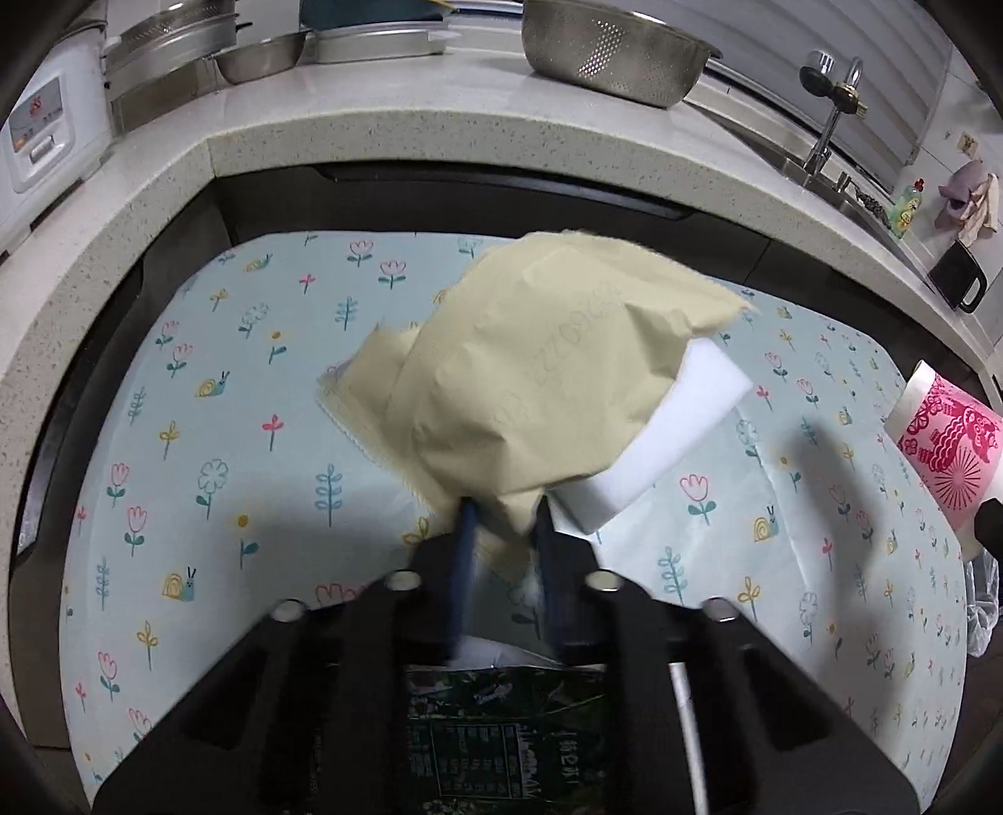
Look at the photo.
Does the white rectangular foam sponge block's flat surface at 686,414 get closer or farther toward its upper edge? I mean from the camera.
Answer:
Farther.
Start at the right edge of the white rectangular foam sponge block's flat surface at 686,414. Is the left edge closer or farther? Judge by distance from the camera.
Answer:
Closer.
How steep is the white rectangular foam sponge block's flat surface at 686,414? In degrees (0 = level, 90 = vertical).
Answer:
3°.
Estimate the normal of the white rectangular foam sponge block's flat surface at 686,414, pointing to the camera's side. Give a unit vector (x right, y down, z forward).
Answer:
x=0.13, y=-0.49, z=-0.86
